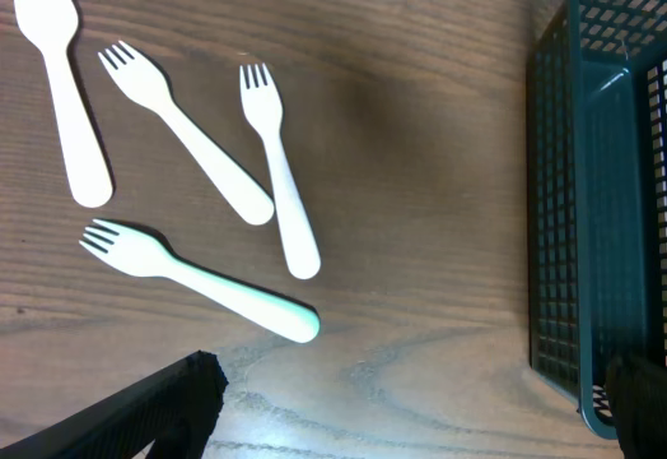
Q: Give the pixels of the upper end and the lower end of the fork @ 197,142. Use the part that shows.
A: 109,46 and 268,220
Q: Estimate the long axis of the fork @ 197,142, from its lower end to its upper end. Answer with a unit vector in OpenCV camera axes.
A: x=-0.67, y=-0.74, z=0.08
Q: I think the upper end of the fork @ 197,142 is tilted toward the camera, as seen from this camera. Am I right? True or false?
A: False
